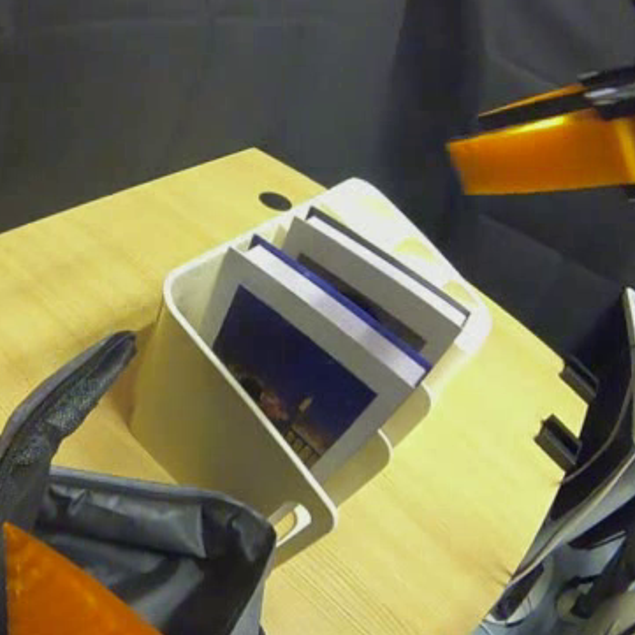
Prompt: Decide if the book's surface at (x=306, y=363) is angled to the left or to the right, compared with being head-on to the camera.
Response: to the left

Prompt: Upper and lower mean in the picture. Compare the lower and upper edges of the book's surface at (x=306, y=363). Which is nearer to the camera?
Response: the upper edge

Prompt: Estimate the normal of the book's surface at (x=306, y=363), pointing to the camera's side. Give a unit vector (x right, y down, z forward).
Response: (-0.54, 0.34, -0.77)

